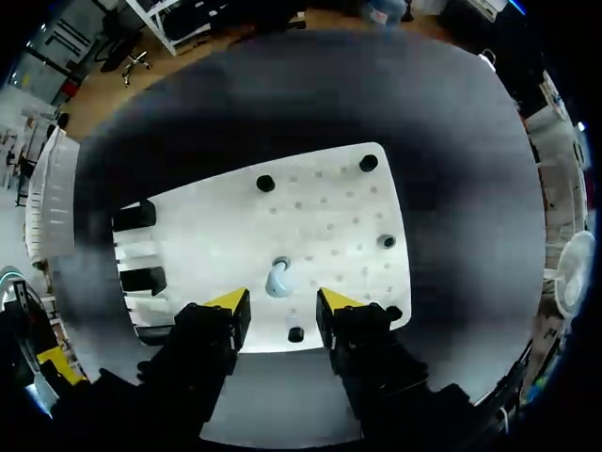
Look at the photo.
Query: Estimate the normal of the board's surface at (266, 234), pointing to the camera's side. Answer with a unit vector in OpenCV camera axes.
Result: [-0.04, -0.02, -1.00]
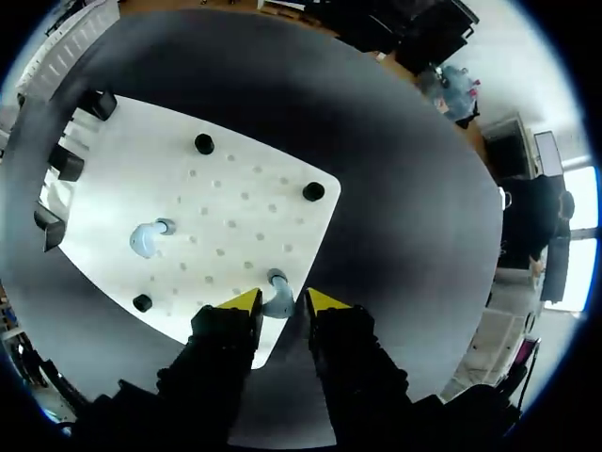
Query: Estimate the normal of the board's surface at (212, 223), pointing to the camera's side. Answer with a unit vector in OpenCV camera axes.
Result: [0.24, -0.03, -0.97]
